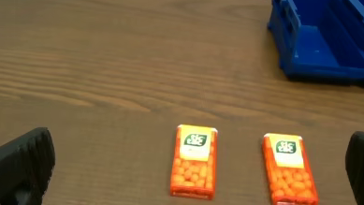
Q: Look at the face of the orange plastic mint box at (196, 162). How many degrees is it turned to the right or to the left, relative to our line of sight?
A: Right by 7°
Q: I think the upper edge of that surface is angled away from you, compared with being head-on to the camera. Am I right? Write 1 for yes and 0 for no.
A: 1
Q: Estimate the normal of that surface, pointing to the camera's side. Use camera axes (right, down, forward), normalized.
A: x=0.07, y=-0.64, z=-0.76
